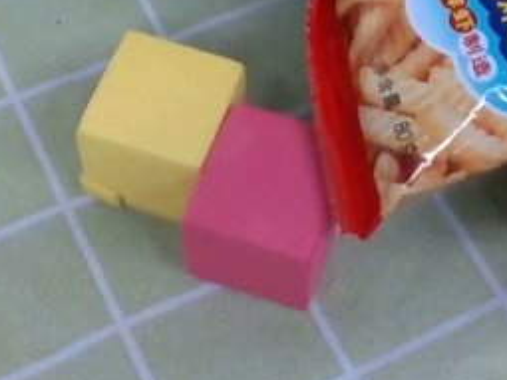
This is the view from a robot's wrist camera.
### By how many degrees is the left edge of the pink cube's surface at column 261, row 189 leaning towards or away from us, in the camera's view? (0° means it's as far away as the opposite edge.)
Away from us by 2 degrees.

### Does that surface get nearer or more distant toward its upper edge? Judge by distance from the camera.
More distant.

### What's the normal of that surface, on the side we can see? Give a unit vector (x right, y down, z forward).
[-0.04, -0.44, -0.89]

